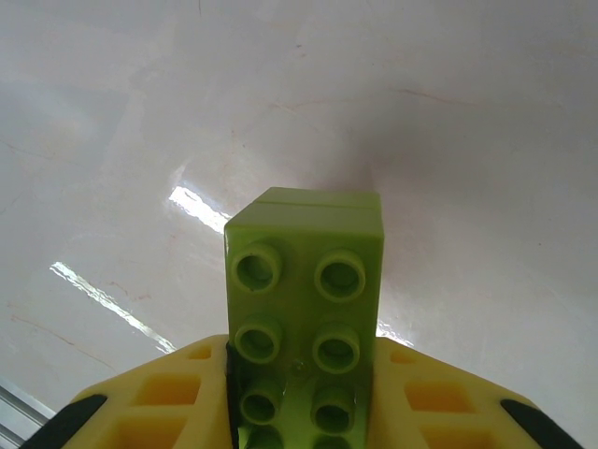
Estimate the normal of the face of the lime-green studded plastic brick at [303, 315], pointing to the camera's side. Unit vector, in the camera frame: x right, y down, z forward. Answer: (-0.13, 0.23, -0.96)
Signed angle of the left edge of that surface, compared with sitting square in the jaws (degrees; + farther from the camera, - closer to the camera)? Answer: 7
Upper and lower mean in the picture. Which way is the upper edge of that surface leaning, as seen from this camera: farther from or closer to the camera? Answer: Closer to the camera
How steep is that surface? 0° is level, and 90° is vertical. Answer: 5 degrees
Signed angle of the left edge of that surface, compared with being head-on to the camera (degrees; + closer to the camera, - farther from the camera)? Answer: -8
